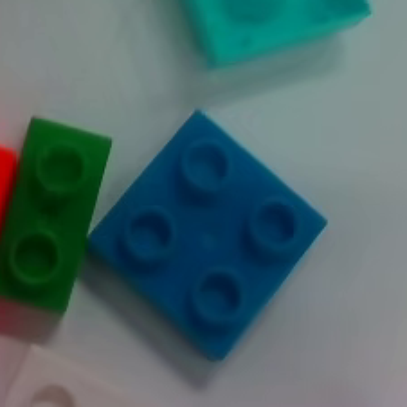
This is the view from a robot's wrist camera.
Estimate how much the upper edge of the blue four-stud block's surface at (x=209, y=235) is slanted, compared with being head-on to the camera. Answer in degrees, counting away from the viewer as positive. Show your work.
Normal (right, down, forward): [0.13, -0.12, -0.98]
Result: 6
